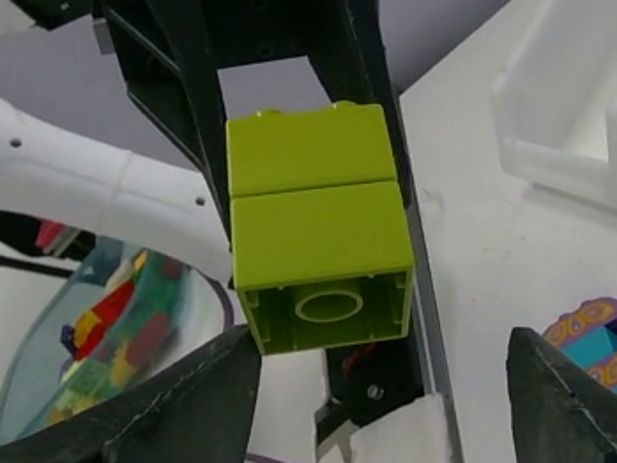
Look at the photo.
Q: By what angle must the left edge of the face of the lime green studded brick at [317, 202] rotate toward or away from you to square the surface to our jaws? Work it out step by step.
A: Normal (right, down, forward): x=-0.09, y=-0.54, z=-0.84
Line between the fingertips: x=0.99, y=0.00, z=-0.15
Result: Turn it 2° away from me.
